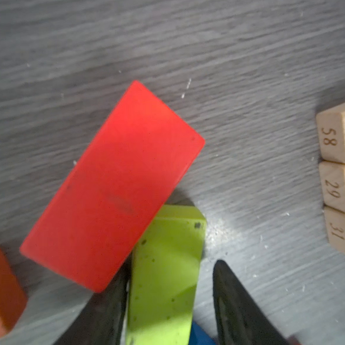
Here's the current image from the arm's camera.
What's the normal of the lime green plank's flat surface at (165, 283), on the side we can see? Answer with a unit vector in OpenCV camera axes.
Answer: [0.14, 0.18, -0.97]
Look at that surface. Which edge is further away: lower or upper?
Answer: Lower
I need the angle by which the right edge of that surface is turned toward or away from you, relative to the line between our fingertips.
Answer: 6 degrees away
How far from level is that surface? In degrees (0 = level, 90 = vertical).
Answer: 4 degrees
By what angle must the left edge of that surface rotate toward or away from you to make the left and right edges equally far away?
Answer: Turn it 7 degrees away from me
